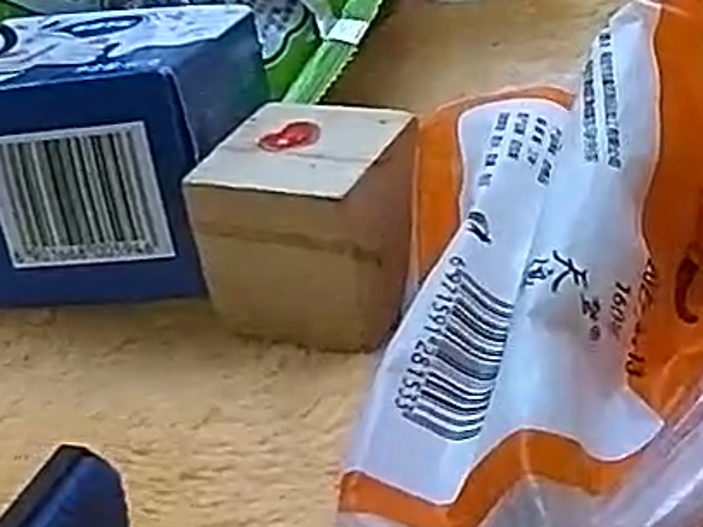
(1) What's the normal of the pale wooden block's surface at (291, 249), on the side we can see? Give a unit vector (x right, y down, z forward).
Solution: x=-0.40, y=0.38, z=-0.83
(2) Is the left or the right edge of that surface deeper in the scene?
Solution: The left edge.
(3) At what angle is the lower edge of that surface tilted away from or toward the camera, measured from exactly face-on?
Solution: Away from the camera by 25°.
